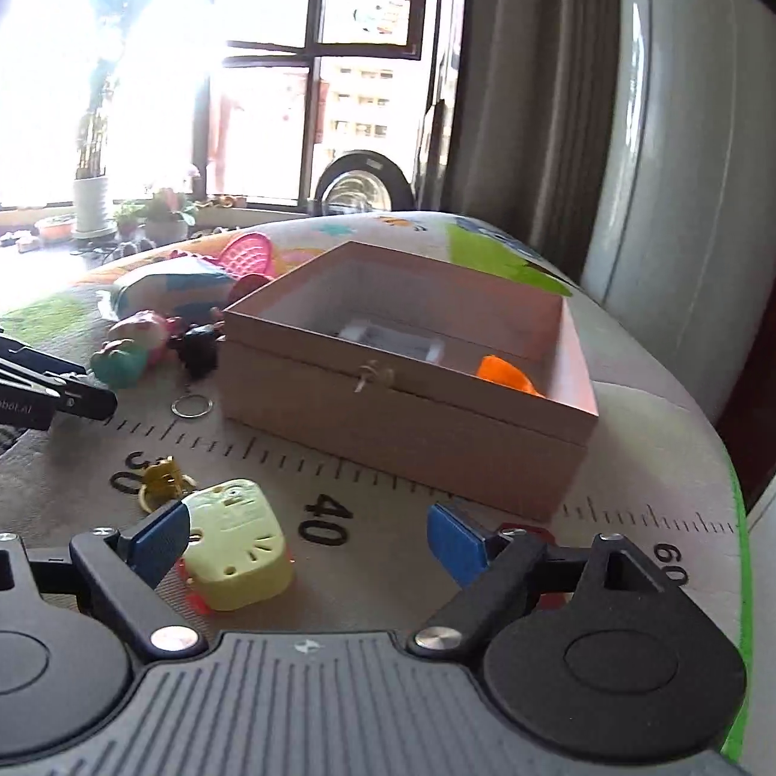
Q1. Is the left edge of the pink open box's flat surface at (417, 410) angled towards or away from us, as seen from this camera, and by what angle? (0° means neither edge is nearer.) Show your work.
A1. Normal (right, down, forward): (-0.25, 0.44, -0.86)
Result: Away by 13°.

